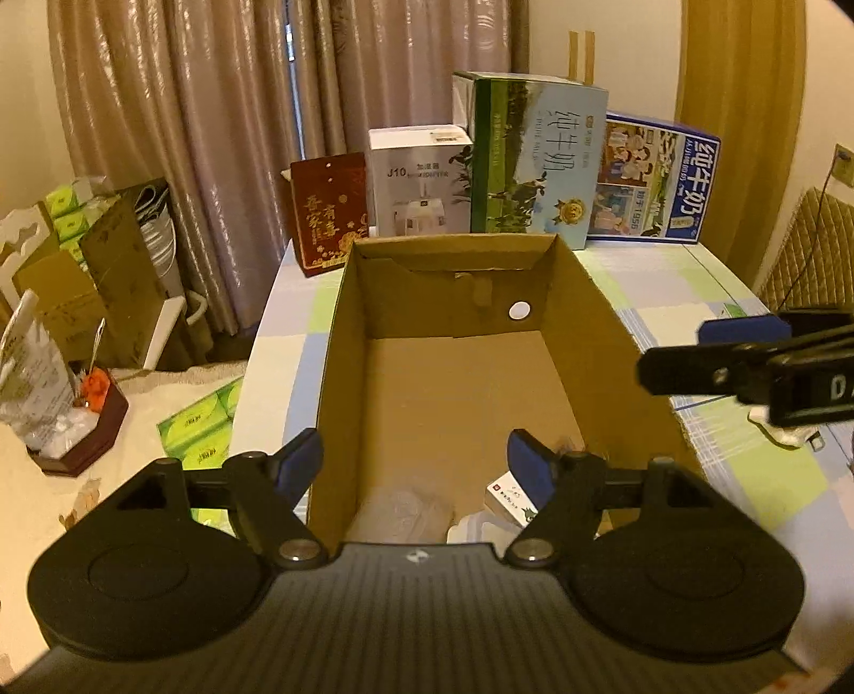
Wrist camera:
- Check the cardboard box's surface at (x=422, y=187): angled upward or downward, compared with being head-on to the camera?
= downward
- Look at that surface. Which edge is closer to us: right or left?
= the left edge
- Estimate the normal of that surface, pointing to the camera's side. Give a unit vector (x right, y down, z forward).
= [0.16, 0.67, -0.72]
